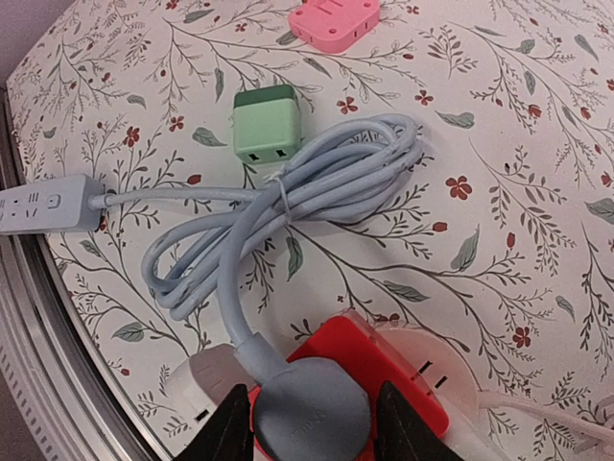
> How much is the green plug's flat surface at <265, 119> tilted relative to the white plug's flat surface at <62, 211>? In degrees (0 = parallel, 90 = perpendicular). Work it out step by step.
Normal (right, down, forward): x=-0.16, y=-0.13, z=-0.98
Other normal: x=-0.15, y=-0.15, z=-0.98
Result: 2°
